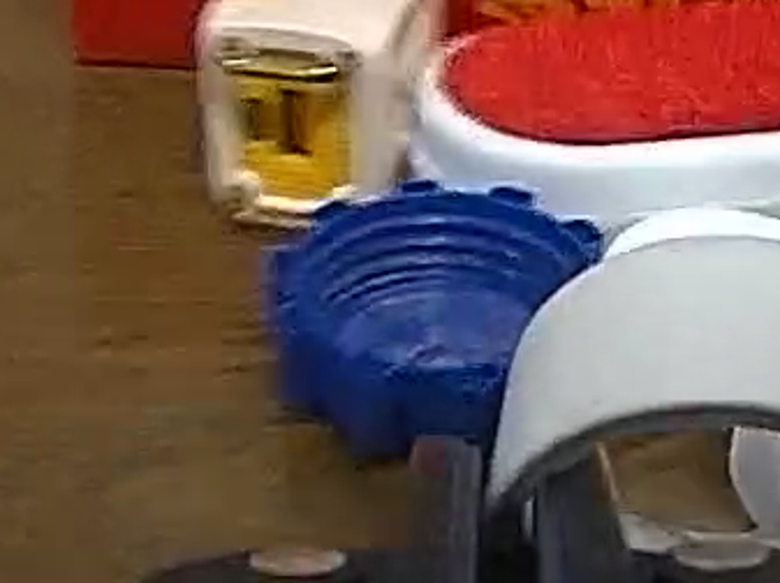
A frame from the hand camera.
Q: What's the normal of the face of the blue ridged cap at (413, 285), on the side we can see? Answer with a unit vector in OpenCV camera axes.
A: [-0.05, -0.81, -0.59]
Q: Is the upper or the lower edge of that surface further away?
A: upper
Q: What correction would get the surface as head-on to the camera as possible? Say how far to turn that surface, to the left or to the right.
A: turn it right by 4 deg
